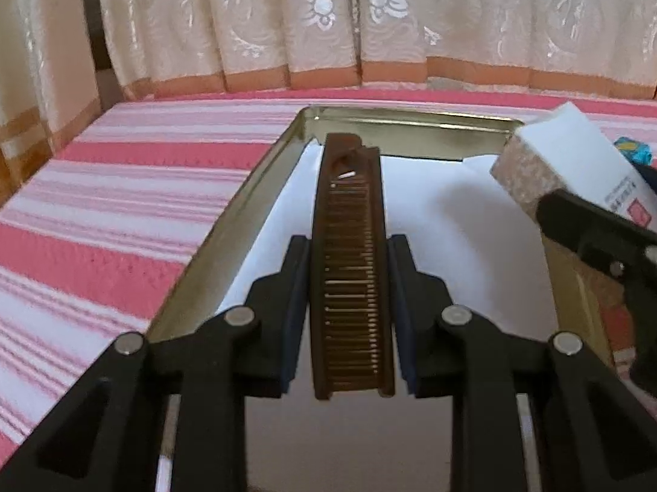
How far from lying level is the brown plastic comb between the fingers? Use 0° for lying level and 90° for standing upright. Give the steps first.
Ends: lower column 353, row 399; upper column 346, row 133
Axis, upper to lower (right, down, forward): [-0.01, 0.89, -0.45]
Up: [-0.07, -0.71, -0.70]
Result: 18 degrees
